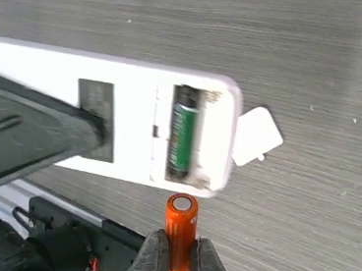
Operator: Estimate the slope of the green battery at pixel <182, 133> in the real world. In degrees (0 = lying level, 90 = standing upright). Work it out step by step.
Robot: Ends: upper <188, 86>; lower <176, 178>
Axis, lower to upper (right, down, forward): (0.12, -0.93, -0.33)
Up: (-0.60, 0.10, -0.80)
Result: 6°
